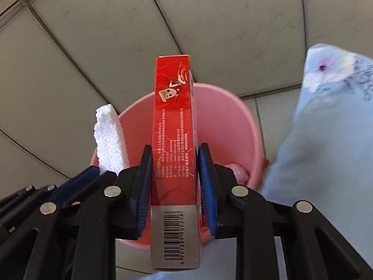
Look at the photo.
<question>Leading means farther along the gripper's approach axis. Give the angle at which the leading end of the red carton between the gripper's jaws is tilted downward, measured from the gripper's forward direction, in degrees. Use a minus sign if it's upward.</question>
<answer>-39</answer>
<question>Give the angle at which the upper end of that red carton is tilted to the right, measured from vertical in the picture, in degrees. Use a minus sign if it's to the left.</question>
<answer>-1</answer>
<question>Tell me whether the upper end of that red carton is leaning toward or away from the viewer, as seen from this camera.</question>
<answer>away</answer>
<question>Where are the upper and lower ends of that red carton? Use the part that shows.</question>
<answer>column 173, row 55 and column 175, row 269</answer>
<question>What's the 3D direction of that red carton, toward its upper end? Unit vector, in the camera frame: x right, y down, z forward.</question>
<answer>[-0.04, -0.91, 0.41]</answer>
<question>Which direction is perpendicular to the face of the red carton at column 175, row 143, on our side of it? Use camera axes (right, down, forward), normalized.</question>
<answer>[0.00, -0.40, -0.92]</answer>
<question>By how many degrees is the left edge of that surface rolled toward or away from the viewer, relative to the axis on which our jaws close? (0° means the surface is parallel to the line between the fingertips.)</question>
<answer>3 degrees away</answer>
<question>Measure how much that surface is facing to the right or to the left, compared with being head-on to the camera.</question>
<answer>3 degrees left</answer>
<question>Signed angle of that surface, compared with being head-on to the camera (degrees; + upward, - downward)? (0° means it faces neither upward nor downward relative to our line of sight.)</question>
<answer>23</answer>
